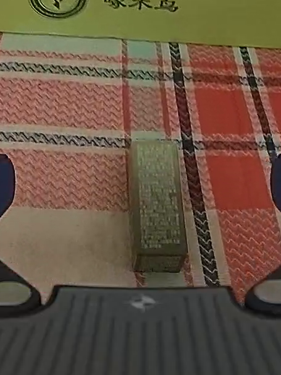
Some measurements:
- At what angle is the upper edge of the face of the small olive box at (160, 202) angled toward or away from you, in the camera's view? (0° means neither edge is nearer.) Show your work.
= Normal (right, down, forward): x=0.13, y=-0.48, z=-0.87
Result: 27° away
